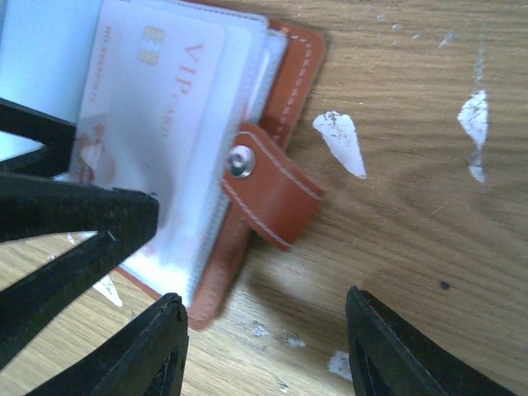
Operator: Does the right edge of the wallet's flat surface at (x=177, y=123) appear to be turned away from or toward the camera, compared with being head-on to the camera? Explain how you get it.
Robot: Normal (right, down, forward): x=-0.41, y=0.09, z=-0.91
Result: Toward.
